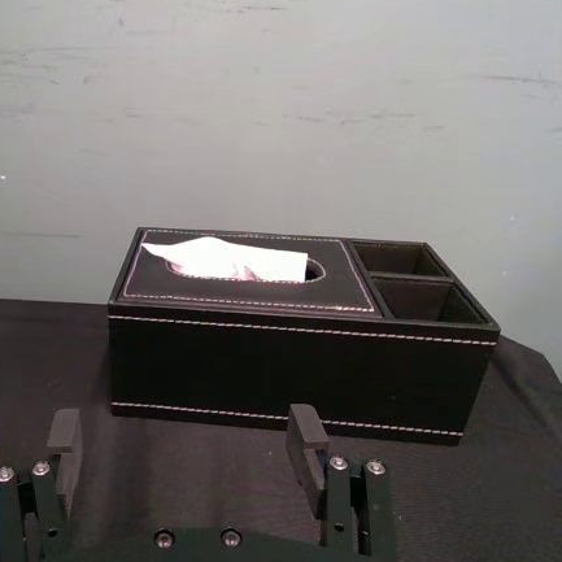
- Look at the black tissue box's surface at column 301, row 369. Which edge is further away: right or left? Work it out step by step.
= Normal (right, down, forward): x=0.09, y=0.48, z=-0.87
Result: Right.
